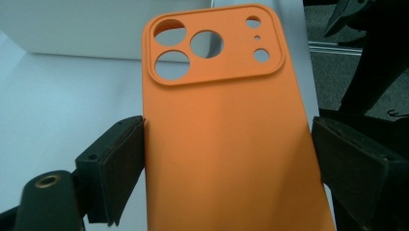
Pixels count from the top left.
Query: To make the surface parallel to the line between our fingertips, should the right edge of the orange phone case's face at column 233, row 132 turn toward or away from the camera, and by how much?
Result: turn it away from the camera by 1°
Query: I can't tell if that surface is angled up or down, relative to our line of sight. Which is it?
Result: up
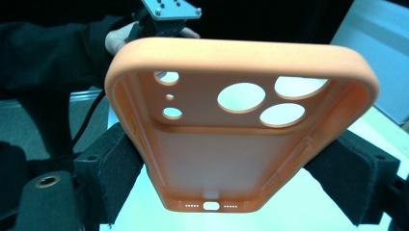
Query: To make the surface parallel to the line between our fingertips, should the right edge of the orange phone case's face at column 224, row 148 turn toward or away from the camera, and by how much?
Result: turn it away from the camera by 1°
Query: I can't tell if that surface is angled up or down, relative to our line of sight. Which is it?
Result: down
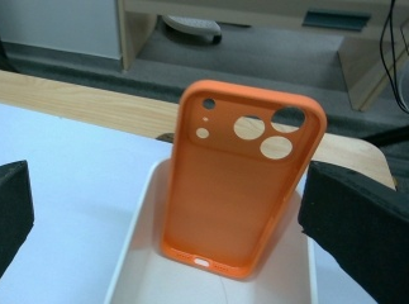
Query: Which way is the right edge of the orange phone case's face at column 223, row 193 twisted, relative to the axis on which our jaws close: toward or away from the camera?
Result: toward
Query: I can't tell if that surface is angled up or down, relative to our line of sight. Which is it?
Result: down
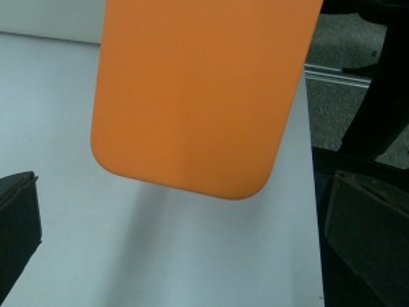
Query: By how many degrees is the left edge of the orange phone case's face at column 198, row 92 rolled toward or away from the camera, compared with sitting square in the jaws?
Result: away by 10°
